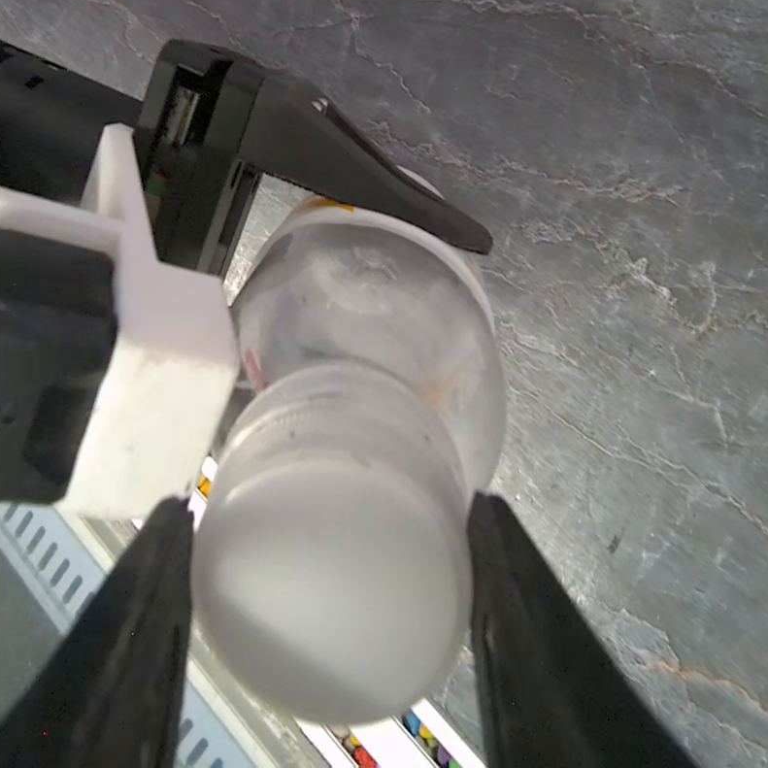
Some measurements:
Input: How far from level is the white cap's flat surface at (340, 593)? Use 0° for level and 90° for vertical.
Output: 16 degrees.
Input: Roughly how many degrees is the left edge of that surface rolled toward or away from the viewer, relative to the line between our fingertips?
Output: 4 degrees away.
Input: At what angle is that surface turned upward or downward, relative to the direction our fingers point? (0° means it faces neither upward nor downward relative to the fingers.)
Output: 23 degrees up.
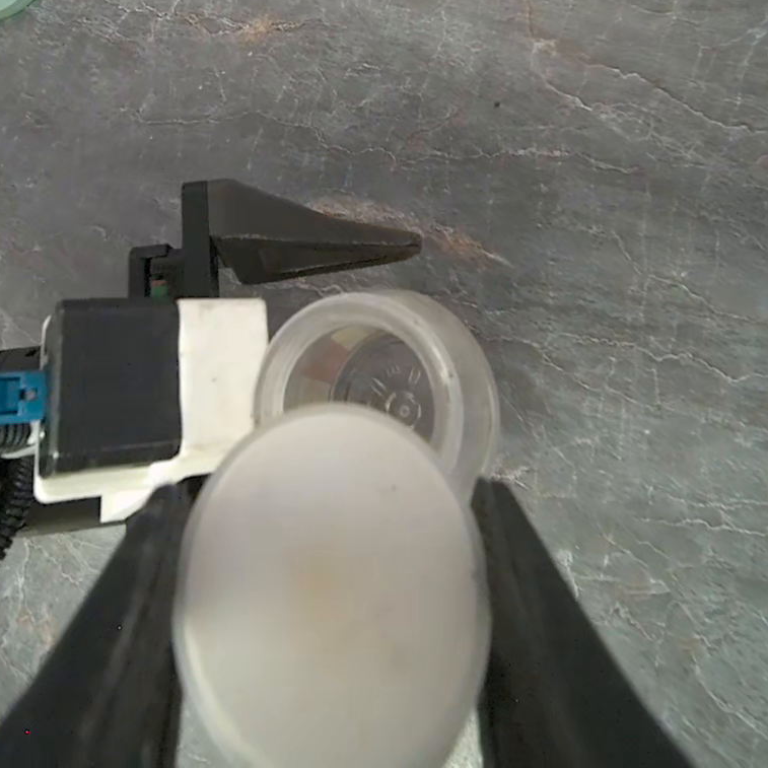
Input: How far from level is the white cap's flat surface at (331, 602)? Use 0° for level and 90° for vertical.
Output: 18 degrees.
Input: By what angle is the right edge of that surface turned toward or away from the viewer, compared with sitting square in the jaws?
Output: 1 degree toward.
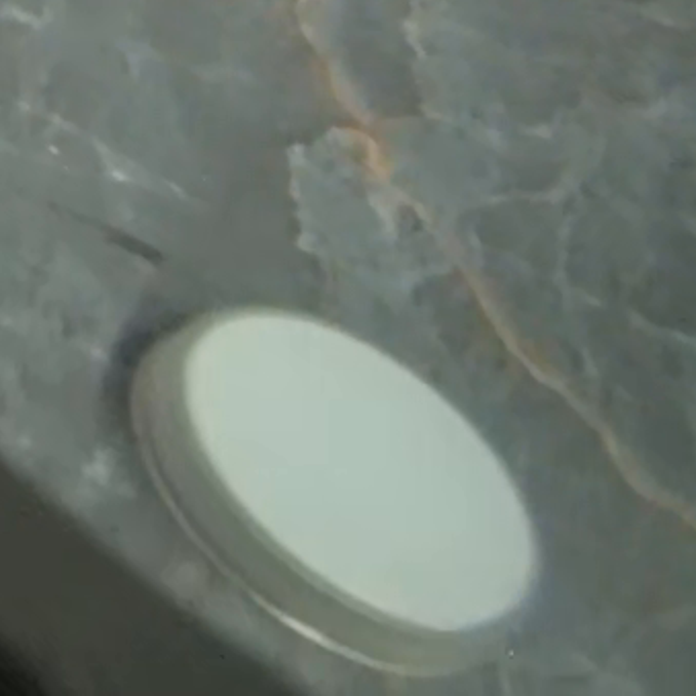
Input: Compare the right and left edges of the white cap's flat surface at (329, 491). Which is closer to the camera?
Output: Left.
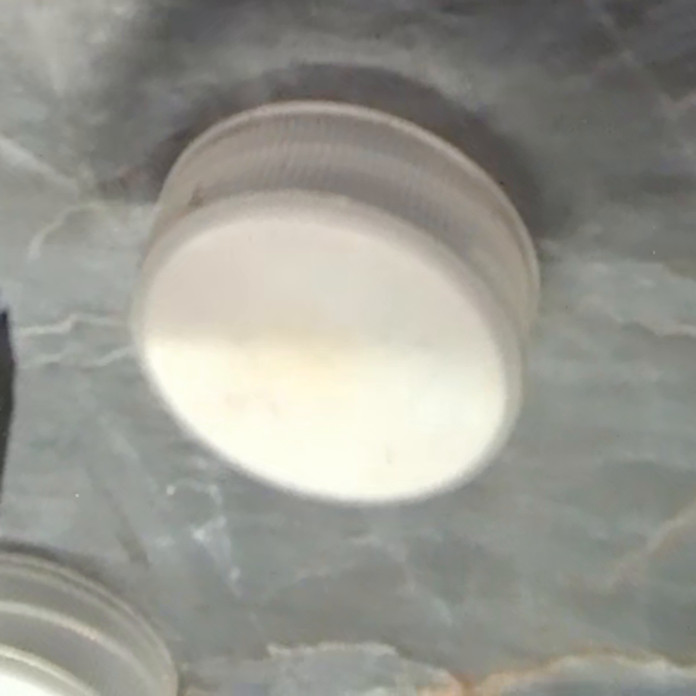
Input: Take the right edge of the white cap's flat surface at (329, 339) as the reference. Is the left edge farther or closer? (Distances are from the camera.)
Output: Farther.
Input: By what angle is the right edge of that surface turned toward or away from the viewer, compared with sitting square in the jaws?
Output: 9 degrees toward.
